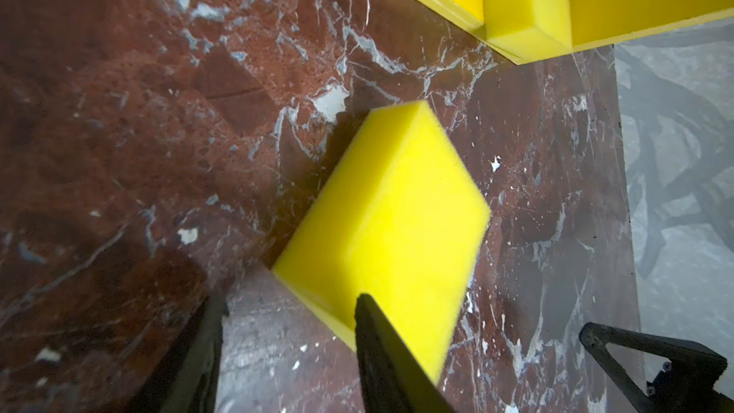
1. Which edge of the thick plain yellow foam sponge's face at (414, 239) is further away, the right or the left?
right
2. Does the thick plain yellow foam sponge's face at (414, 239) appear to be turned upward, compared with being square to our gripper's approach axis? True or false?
true
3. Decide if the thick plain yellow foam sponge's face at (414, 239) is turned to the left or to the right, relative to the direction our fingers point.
right
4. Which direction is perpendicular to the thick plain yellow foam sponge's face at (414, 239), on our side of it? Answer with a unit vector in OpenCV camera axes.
(0.72, 0.05, -0.69)
